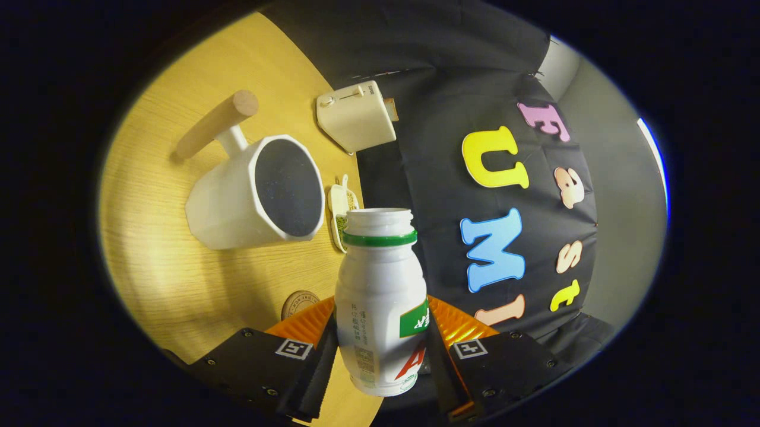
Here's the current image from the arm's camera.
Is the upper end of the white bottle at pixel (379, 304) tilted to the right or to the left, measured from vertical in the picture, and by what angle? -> 1 degree right
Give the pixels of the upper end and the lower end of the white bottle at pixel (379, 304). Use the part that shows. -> (381, 208) and (379, 396)
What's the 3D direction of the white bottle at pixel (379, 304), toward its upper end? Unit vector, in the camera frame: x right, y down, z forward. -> [0.02, -1.00, 0.09]
